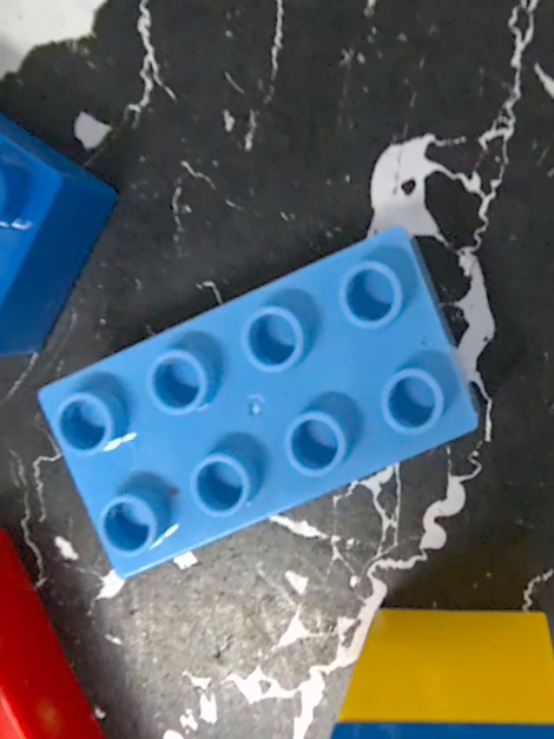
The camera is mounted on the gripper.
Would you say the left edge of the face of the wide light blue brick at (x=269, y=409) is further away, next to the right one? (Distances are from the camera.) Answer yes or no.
Yes.
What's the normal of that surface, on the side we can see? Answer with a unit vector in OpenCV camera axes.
x=-0.26, y=0.09, z=-0.96
